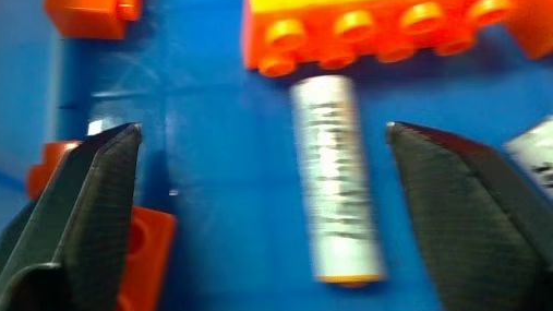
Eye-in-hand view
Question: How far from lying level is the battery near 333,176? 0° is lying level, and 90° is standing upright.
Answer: 2°.

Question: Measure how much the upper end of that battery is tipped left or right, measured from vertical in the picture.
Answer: Left by 9°.

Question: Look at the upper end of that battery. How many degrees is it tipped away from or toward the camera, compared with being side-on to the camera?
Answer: Away by 8°.

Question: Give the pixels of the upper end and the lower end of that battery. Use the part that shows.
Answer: 318,76 and 350,284

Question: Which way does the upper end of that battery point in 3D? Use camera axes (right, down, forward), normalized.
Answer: (-0.10, -0.98, 0.20)

